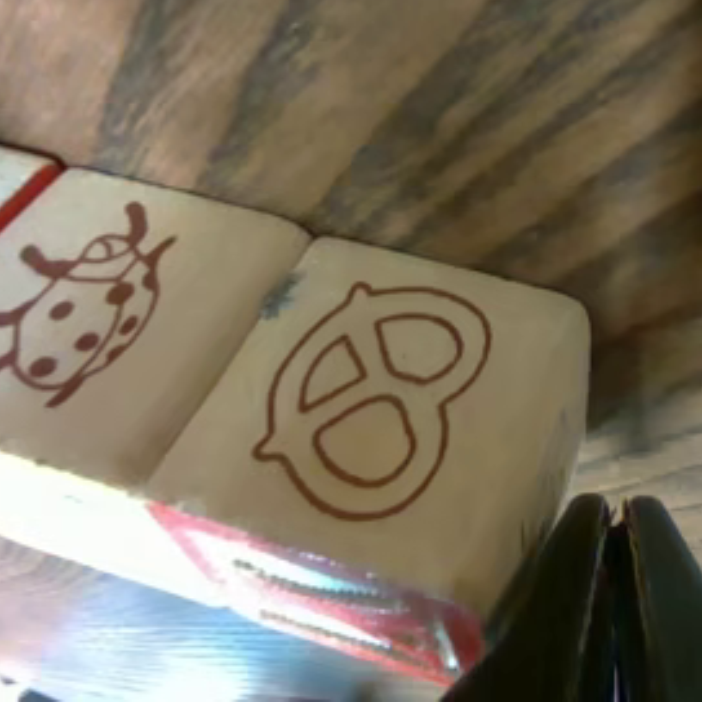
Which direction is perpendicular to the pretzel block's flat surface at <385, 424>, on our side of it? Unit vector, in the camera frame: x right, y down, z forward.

[-0.17, -0.51, -0.84]

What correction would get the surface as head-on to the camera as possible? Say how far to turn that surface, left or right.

Turn it 9 degrees right

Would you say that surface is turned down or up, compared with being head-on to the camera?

Up

